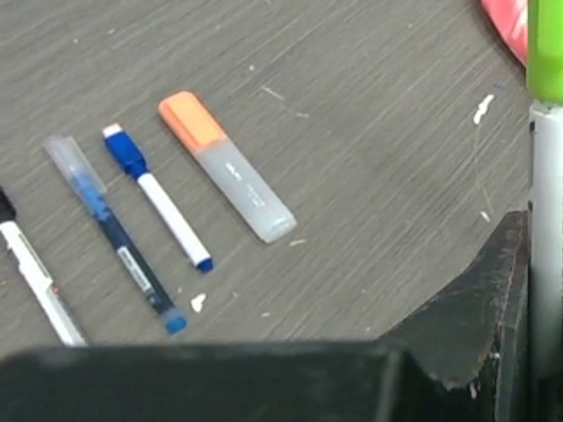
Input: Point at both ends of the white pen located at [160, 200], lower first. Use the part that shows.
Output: [210, 269] and [108, 127]
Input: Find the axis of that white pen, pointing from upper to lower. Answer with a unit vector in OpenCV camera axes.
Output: [0.55, 0.77, -0.33]
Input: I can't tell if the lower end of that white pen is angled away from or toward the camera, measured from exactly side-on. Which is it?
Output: toward the camera
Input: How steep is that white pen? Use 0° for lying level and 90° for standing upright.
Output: 2°
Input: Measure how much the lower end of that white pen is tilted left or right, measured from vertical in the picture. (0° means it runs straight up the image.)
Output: 36° right
